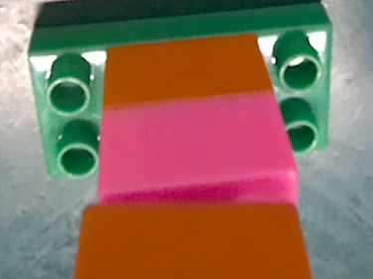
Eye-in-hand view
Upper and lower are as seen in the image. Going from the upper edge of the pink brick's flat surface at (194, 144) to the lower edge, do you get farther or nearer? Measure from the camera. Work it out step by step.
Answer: Normal (right, down, forward): [-0.01, -0.74, -0.68]
Result: Nearer
